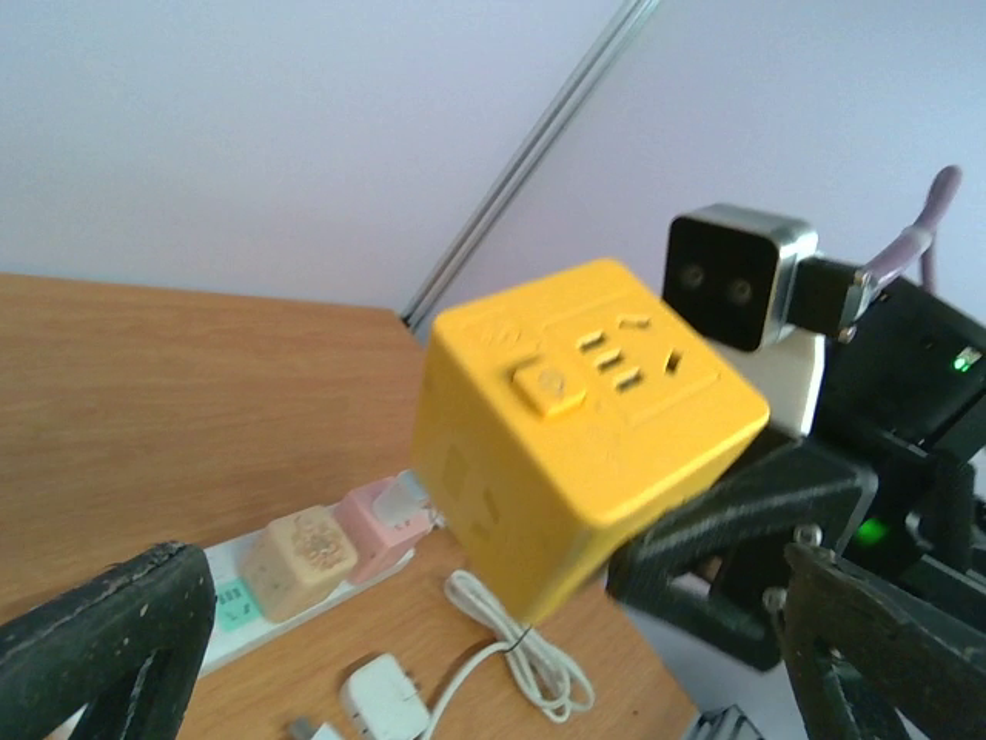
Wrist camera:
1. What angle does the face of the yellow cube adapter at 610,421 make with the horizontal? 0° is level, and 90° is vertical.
32 degrees
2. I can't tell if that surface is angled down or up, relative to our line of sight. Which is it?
up
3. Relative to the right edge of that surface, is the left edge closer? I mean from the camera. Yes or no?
yes
